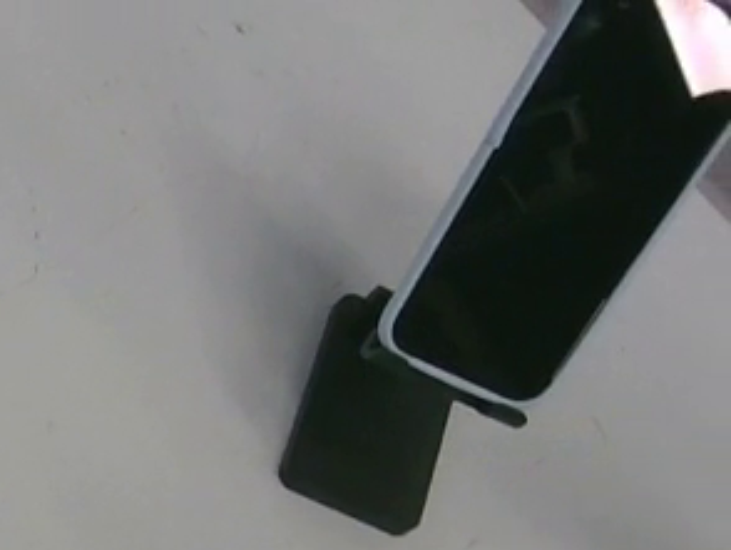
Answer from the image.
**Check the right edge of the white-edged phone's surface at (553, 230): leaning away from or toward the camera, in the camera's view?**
Away from the camera.

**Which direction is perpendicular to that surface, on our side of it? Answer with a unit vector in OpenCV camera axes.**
[0.14, 0.15, -0.98]

